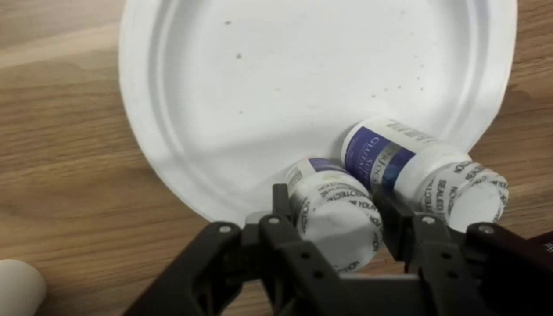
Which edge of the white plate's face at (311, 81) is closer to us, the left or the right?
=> left
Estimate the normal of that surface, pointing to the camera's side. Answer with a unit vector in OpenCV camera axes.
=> (0.08, 0.27, -0.96)
